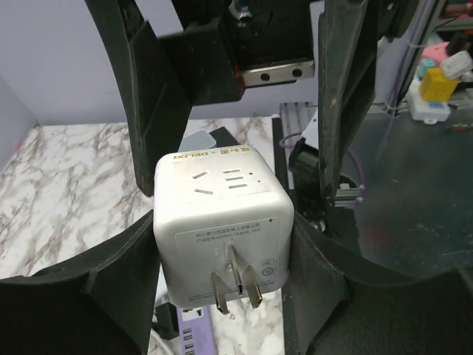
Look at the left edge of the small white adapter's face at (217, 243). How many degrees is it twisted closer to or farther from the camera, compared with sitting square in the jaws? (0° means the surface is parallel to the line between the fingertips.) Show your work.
Normal (right, down, forward): x=0.16, y=0.44, z=-0.88
Line between the fingertips: x=1.00, y=0.00, z=-0.01
Result: 10 degrees closer
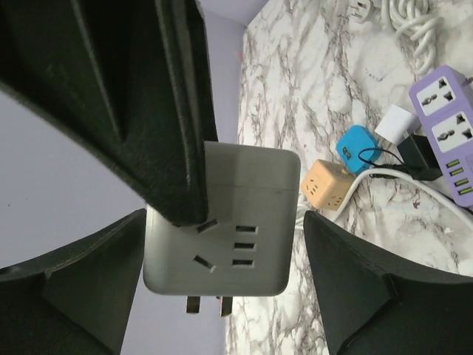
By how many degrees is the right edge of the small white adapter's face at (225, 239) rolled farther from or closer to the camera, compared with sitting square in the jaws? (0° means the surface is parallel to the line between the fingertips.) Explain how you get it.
Normal (right, down, forward): x=0.13, y=0.13, z=-0.98
Line between the fingertips: x=1.00, y=0.00, z=-0.01
Result: 8 degrees farther
